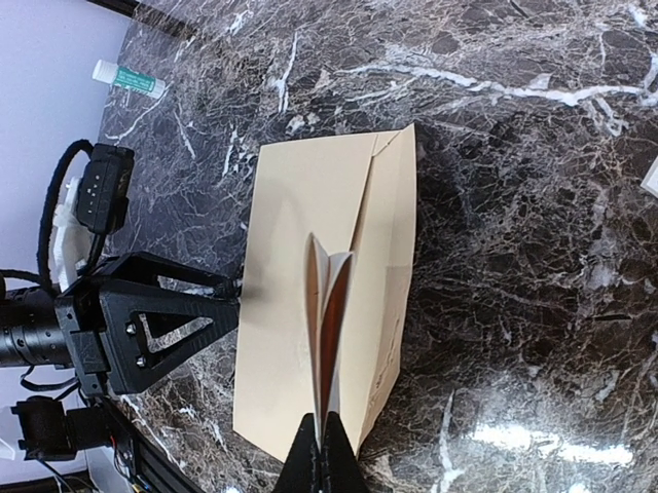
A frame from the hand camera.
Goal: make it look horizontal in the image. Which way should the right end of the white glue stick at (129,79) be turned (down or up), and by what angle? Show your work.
Ends: right (164,90); left (94,68)
Result: turn it up by 18°
